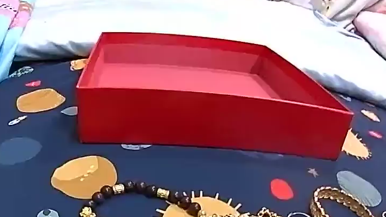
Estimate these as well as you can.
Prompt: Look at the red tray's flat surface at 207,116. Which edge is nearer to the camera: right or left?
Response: left

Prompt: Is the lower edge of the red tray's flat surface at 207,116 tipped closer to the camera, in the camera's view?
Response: nope

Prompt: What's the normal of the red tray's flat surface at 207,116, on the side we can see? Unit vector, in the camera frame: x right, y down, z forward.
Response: [0.14, 0.41, -0.90]

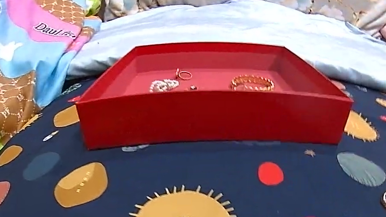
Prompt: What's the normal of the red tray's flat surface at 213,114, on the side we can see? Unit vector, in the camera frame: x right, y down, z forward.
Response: [-0.01, 0.42, -0.91]

